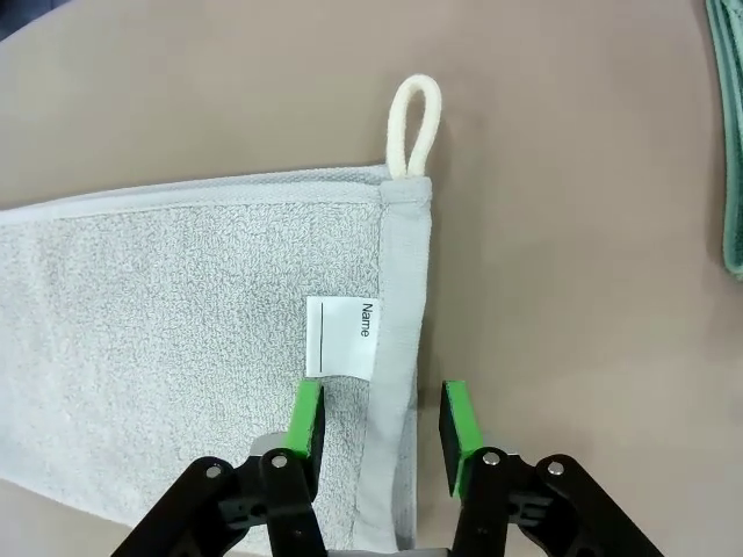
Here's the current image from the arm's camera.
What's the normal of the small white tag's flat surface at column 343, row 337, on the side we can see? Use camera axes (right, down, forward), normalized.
(-0.07, 0.16, -0.98)
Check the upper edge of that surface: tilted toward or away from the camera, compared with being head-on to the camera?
Toward
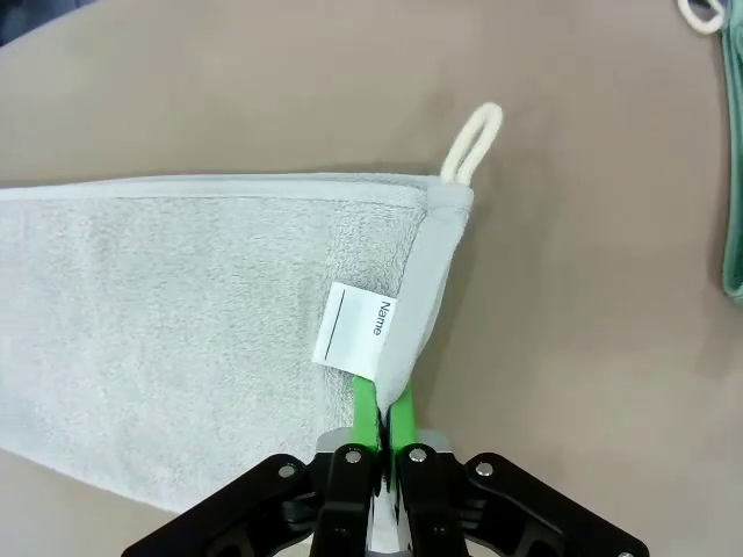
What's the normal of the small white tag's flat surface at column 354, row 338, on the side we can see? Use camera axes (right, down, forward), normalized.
(-0.42, -0.25, -0.87)
